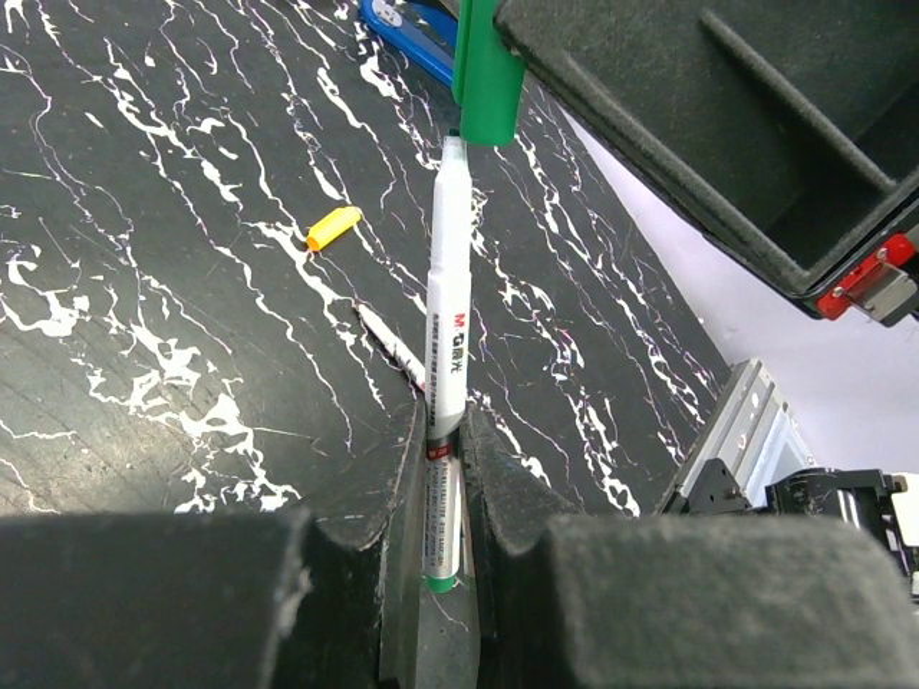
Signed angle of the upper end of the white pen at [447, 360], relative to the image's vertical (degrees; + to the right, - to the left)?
2
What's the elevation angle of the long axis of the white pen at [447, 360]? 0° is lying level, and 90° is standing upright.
40 degrees.
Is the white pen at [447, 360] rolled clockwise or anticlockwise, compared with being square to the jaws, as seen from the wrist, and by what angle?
Clockwise by 2 degrees.
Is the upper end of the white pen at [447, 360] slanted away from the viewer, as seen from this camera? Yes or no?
No.
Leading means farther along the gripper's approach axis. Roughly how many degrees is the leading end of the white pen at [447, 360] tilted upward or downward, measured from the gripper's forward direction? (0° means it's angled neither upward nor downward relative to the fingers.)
Up by 65 degrees.
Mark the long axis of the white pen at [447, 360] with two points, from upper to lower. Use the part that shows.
[453, 131] and [441, 592]
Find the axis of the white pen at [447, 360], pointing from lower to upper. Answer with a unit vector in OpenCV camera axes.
(0.03, -0.91, -0.41)
